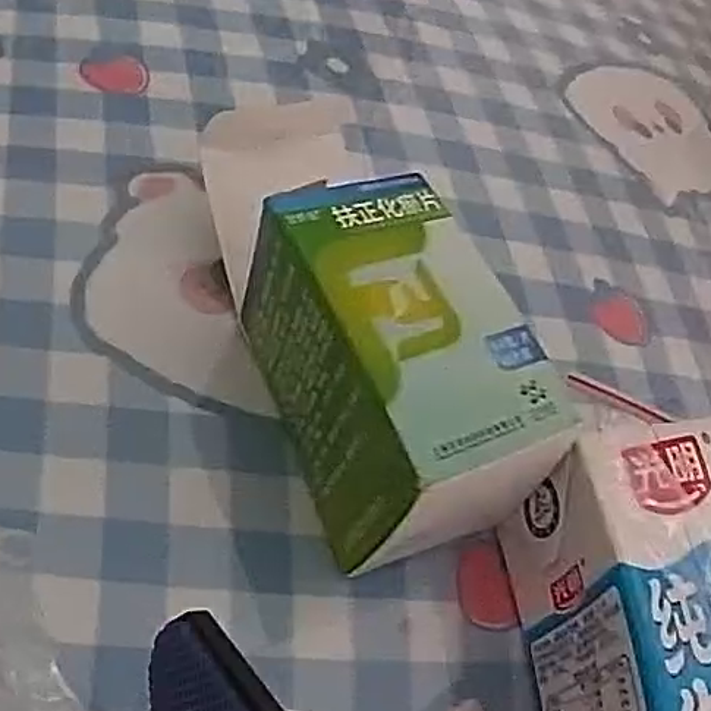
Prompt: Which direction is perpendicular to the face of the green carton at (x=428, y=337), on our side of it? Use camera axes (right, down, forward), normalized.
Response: [0.33, -0.57, -0.75]

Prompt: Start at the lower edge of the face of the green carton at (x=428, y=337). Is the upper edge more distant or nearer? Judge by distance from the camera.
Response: more distant

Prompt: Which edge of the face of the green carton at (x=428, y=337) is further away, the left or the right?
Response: the right edge

